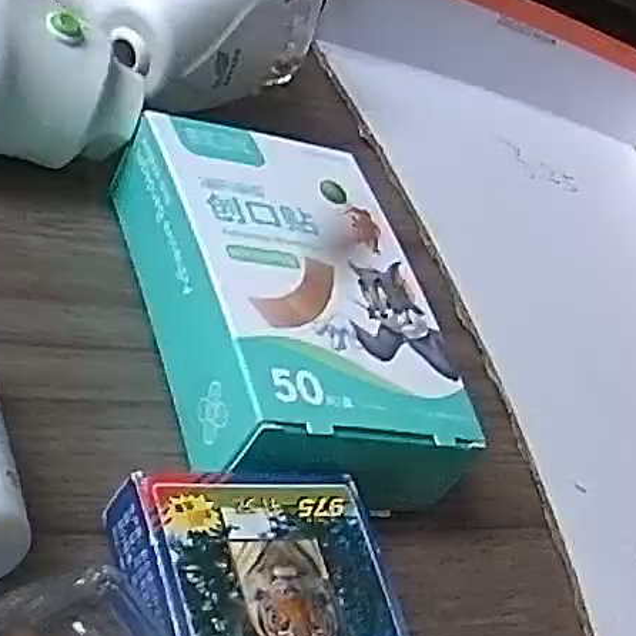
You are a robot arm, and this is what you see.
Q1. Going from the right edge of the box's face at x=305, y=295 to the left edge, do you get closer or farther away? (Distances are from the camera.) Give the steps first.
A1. Normal (right, down, forward): (0.49, -0.65, -0.58)
Result: closer

